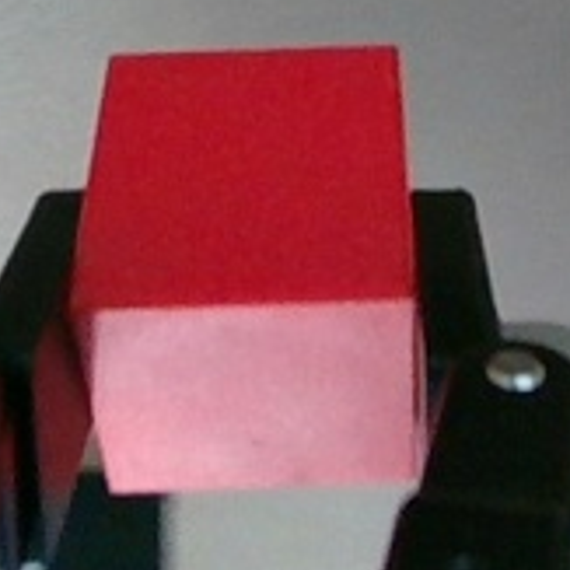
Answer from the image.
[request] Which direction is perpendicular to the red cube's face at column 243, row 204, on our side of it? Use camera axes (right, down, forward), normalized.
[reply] [-0.06, -0.63, -0.78]
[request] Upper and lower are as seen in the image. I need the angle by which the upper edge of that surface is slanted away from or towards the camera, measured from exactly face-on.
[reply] Away from the camera by 42°.
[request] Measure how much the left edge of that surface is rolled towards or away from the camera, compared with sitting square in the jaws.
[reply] Away from the camera by 2°.
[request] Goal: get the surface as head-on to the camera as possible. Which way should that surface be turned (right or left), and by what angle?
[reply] Turn it right by 6°.
